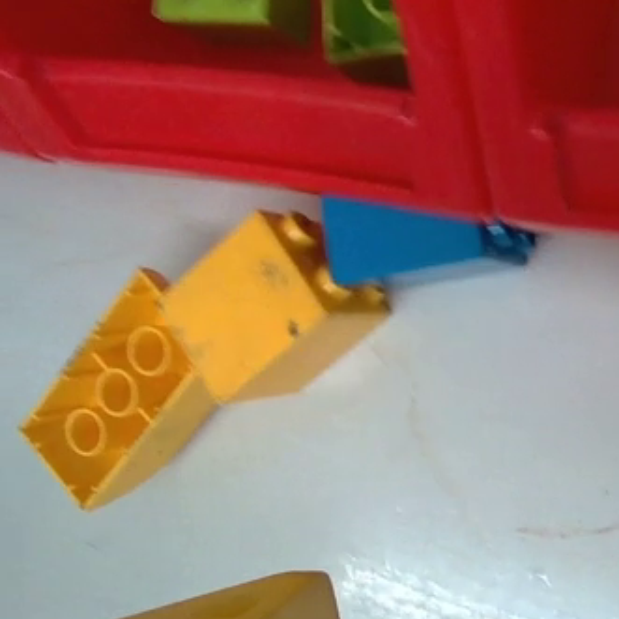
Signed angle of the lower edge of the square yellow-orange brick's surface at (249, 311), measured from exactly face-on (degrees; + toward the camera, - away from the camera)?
0
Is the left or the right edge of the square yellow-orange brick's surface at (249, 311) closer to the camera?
right
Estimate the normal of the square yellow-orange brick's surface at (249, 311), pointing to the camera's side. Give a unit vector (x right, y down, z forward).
x=-0.56, y=0.00, z=-0.83
